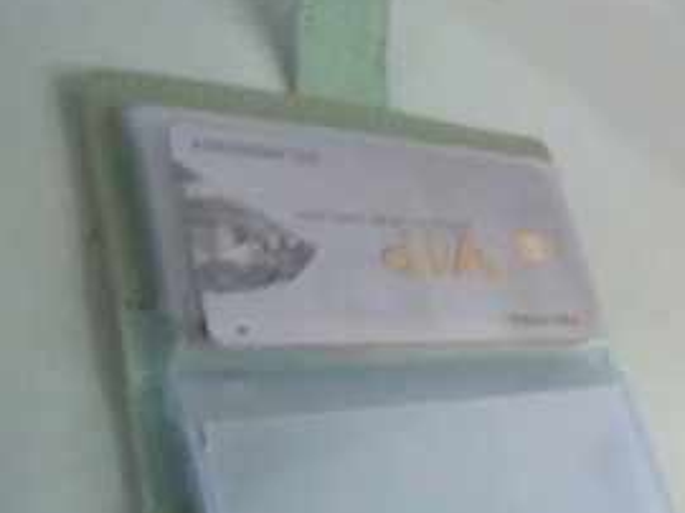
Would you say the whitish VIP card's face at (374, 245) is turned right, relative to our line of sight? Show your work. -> Normal (right, down, forward): [0.36, -0.54, -0.76]
Result: yes
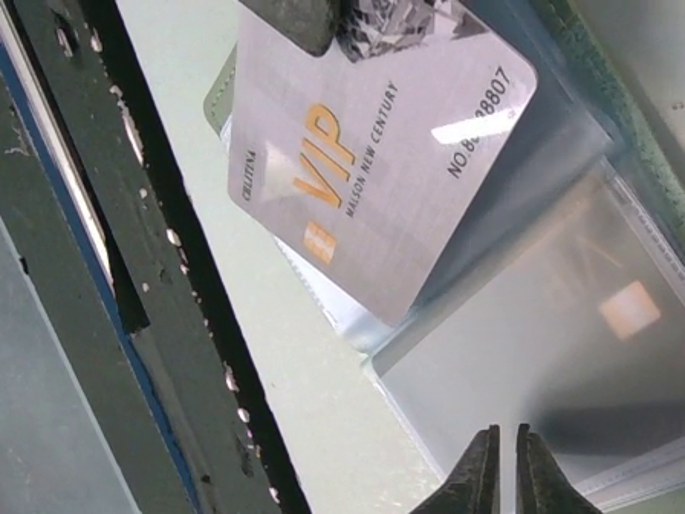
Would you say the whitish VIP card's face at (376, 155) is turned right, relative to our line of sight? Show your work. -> Normal (right, down, forward): [-0.63, 0.56, -0.54]
Result: no
